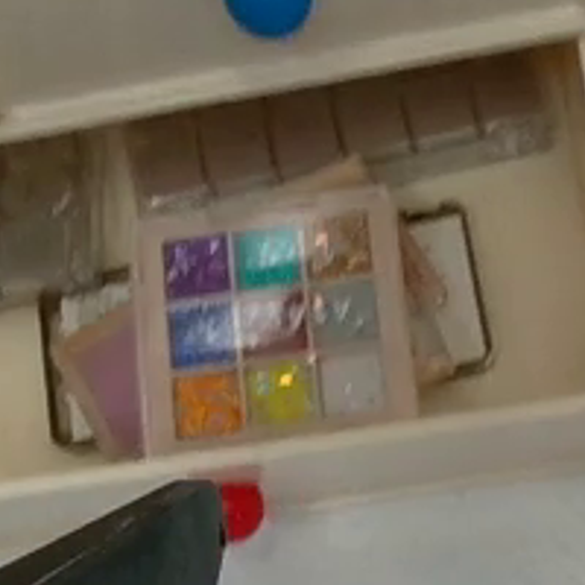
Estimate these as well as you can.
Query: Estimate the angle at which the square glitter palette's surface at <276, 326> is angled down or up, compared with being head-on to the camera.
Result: up by 19 degrees
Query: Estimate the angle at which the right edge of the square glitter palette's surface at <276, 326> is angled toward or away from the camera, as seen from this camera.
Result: toward by 8 degrees
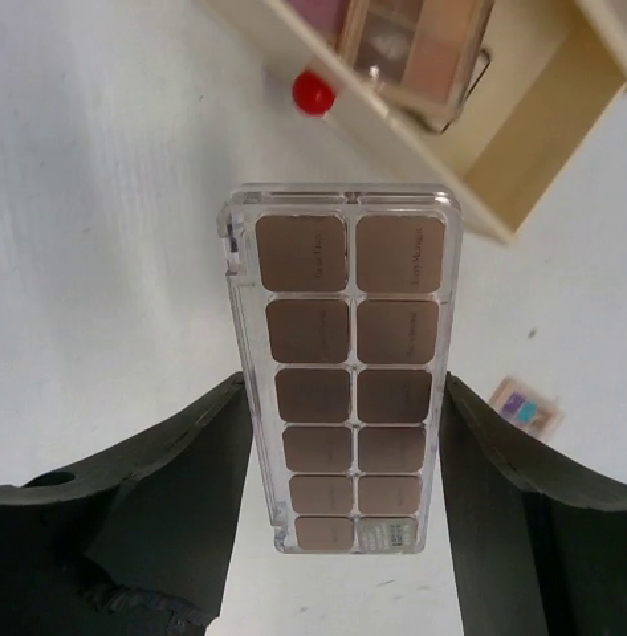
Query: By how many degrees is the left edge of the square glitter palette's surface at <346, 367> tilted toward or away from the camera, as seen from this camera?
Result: away by 1 degree
